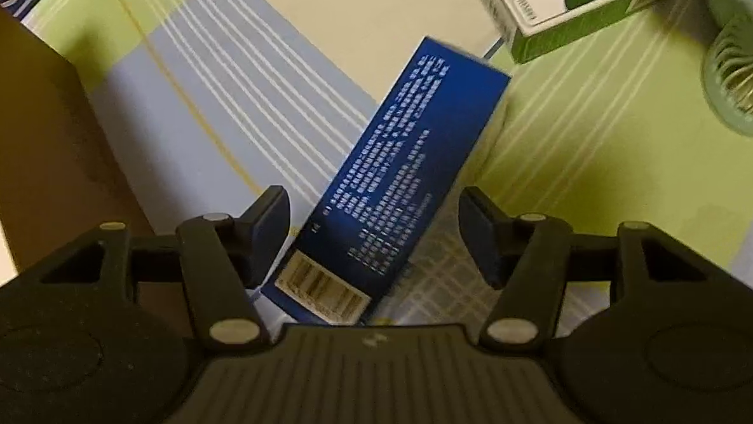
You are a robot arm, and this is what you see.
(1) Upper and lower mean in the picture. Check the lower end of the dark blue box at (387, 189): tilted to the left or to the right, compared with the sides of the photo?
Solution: left
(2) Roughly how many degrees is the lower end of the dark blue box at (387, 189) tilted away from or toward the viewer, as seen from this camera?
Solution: 8° toward
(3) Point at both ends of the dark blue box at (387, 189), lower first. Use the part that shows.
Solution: (306, 326) and (463, 48)
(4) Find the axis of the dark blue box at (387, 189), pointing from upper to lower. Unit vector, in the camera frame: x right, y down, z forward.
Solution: (-0.49, 0.87, -0.07)
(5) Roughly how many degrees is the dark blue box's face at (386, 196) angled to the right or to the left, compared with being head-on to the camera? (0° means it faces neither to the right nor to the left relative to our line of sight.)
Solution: 8° left
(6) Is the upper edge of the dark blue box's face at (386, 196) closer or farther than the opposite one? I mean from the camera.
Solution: farther
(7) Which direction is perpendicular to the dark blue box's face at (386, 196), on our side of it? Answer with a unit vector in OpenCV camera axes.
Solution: (-0.16, -0.17, -0.97)
